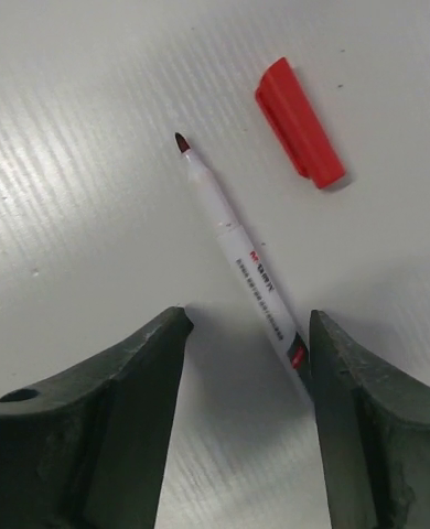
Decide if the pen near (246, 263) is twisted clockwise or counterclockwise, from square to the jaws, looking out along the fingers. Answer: counterclockwise
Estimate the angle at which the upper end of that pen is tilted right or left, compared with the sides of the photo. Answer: 28 deg left
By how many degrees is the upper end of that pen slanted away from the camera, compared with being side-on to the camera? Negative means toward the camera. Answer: -7
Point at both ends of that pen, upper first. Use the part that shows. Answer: (177, 132) and (315, 392)
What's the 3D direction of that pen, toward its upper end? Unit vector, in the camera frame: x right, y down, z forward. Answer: (-0.47, -0.88, -0.07)
